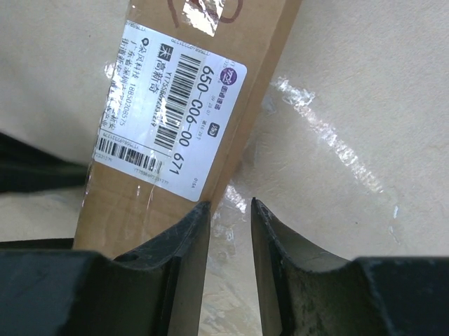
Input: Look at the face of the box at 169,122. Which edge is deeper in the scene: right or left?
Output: left
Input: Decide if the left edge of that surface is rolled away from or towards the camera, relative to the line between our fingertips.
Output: away
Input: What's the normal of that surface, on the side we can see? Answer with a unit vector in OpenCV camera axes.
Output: (-0.20, 0.21, -0.96)
